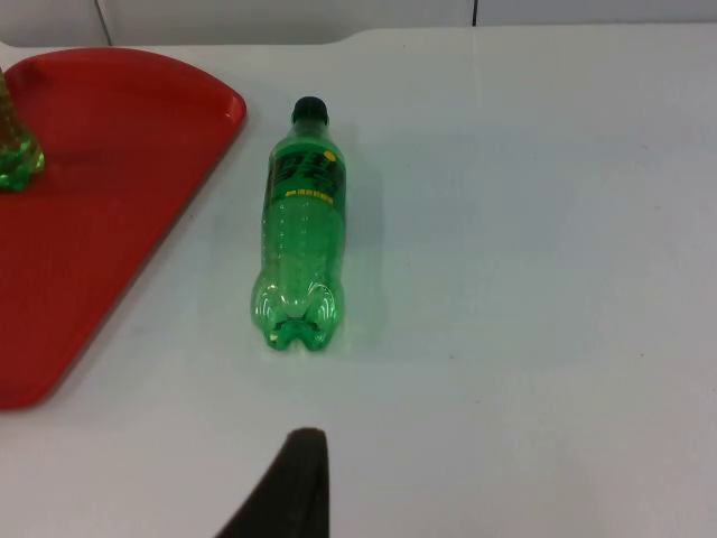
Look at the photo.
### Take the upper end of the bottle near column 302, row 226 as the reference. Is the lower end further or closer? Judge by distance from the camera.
closer

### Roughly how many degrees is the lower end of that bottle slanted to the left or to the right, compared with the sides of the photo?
to the left by 4 degrees

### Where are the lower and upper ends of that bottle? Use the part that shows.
column 292, row 349 and column 311, row 97

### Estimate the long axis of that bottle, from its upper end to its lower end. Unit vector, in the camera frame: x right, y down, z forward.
(-0.02, 0.82, -0.57)

